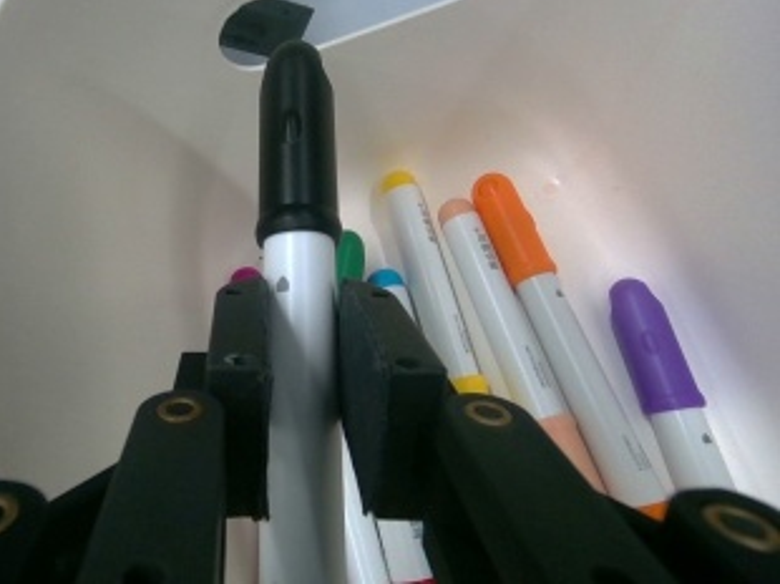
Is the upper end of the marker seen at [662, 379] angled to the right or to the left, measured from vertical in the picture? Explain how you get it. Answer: Ends: upper [625, 281]; lower [704, 489]
Result: Left
